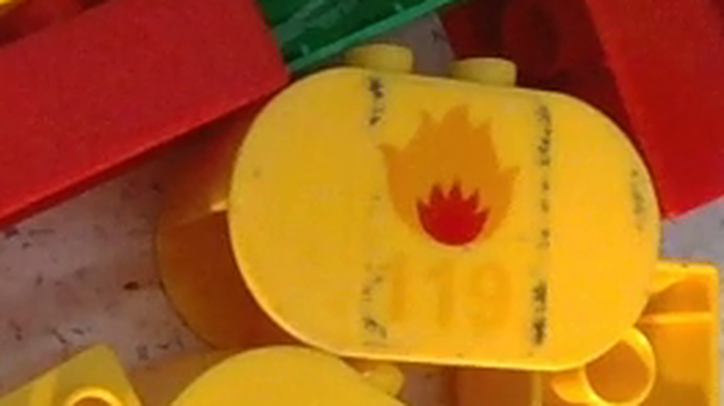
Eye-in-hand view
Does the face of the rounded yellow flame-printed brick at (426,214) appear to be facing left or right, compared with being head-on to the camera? right
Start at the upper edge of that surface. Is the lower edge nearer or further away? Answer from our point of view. nearer
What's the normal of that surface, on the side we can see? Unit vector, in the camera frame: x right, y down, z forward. [0.45, -0.15, -0.88]
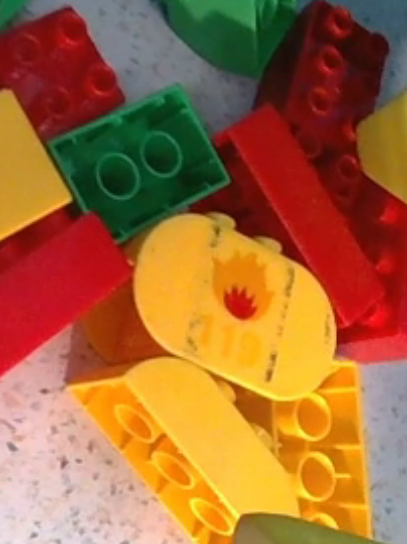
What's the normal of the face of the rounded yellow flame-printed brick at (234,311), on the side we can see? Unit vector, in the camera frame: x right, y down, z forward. [0.57, -0.19, -0.80]
